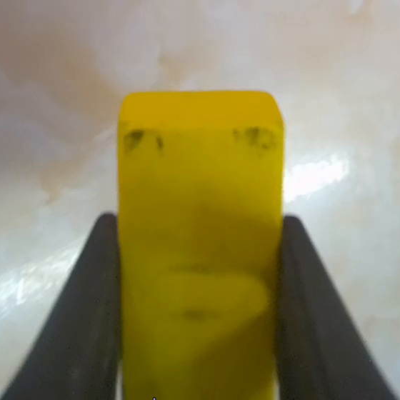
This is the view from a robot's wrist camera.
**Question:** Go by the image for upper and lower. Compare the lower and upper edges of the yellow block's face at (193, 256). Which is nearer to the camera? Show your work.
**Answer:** Normal (right, down, forward): (0.03, 0.41, -0.91)
Result: the upper edge

